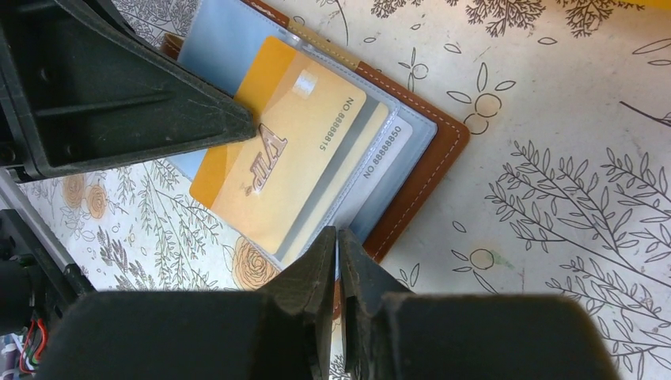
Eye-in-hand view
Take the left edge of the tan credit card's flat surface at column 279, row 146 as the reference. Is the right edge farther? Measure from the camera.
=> No
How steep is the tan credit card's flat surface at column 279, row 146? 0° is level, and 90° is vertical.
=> 13°
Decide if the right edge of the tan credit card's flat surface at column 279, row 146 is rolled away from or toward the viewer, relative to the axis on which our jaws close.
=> Toward the viewer
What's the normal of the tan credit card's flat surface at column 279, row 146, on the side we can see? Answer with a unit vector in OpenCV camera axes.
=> x=-0.31, y=0.08, z=-0.95
